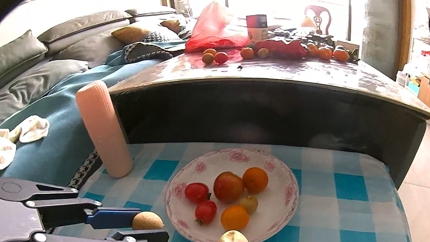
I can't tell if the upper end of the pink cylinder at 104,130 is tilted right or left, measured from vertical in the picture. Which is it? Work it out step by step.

Ends: upper 87,84; lower 125,175
Result: left

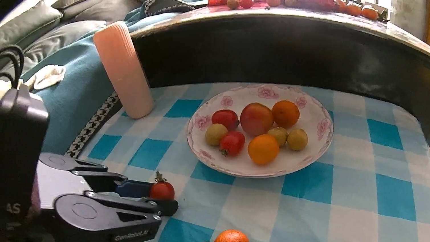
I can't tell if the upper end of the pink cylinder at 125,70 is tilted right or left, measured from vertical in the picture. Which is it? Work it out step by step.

Ends: upper 107,25; lower 145,115
Result: left

